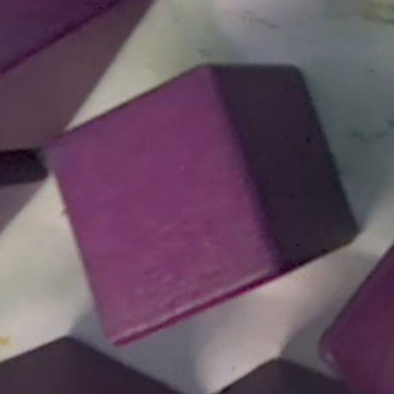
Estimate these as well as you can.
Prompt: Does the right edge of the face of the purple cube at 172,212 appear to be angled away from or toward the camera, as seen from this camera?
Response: Toward the camera

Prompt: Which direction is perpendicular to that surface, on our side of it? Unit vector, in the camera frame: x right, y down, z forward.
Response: x=-0.47, y=0.10, z=-0.88

